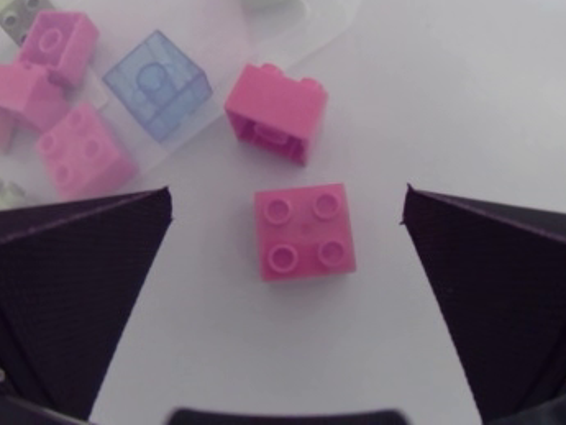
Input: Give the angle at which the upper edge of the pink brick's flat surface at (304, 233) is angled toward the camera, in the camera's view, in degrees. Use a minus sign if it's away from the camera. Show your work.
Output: Normal (right, down, forward): [0.01, -0.11, -0.99]
Result: -3
